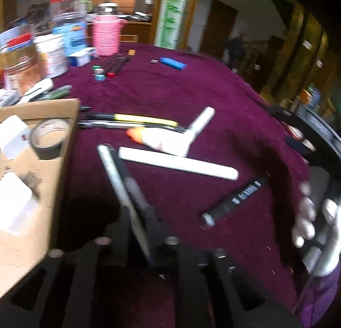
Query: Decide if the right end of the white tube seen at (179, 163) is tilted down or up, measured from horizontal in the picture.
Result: Down
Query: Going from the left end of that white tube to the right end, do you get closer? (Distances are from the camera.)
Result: No
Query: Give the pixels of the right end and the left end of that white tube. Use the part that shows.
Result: (238, 175) and (118, 152)
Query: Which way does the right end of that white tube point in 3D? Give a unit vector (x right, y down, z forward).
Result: x=0.96, y=0.18, z=0.20
